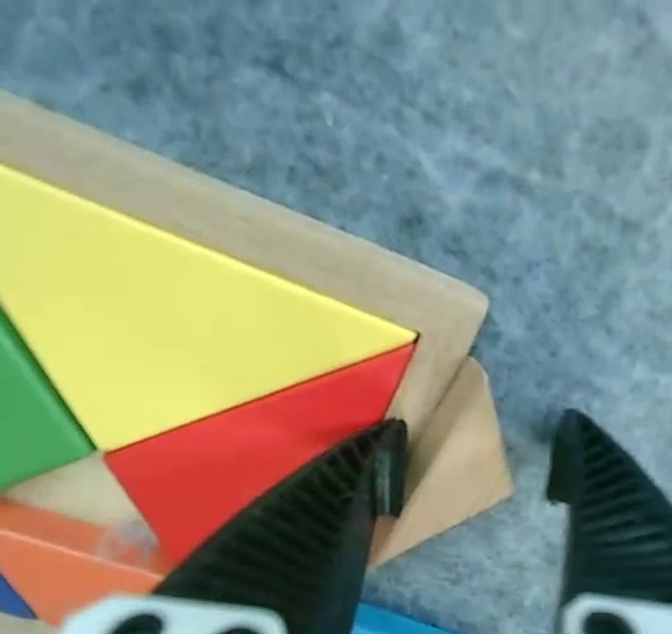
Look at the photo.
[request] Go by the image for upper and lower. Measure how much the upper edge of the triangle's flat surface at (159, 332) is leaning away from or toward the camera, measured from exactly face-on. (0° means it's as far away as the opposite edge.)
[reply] 24° toward
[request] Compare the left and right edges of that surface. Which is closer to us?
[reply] Right
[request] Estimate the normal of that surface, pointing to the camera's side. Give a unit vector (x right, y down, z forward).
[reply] x=-0.18, y=0.35, z=-0.92
